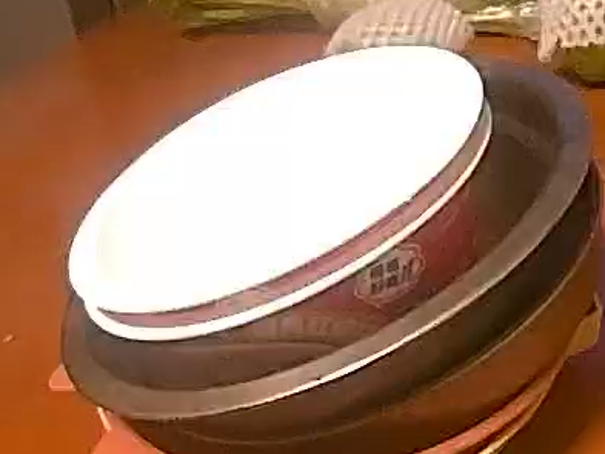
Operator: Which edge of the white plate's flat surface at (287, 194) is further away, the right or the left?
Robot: Left
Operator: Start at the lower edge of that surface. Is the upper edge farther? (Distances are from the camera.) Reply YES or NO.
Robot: YES
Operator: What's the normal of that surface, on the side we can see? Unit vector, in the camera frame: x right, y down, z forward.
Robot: [-0.41, -0.78, -0.47]
